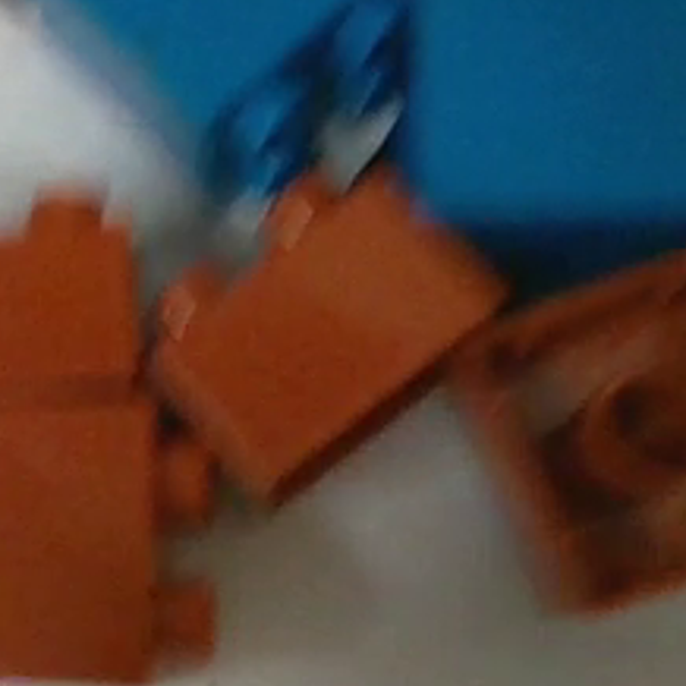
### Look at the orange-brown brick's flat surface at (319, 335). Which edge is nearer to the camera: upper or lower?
Lower

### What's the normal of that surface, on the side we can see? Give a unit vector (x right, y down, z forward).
x=0.03, y=-0.22, z=-0.98

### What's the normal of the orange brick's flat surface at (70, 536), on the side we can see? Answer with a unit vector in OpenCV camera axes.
x=0.05, y=-0.16, z=-0.99

